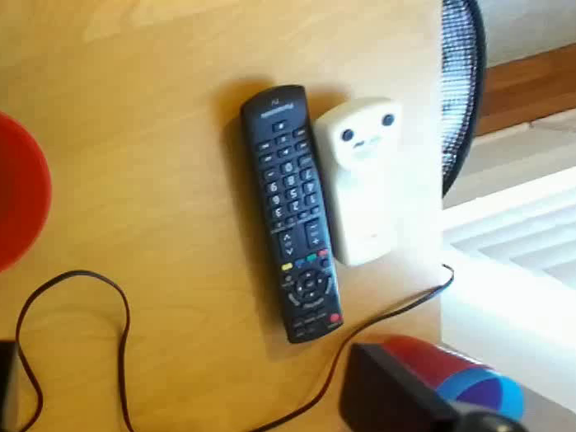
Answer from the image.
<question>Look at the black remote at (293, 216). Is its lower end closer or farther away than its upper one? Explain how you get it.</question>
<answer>Ends: lower (317, 340); upper (269, 89)
Axis, upper to lower (right, down, forward): x=0.19, y=0.91, z=0.38
Result: Farther away</answer>
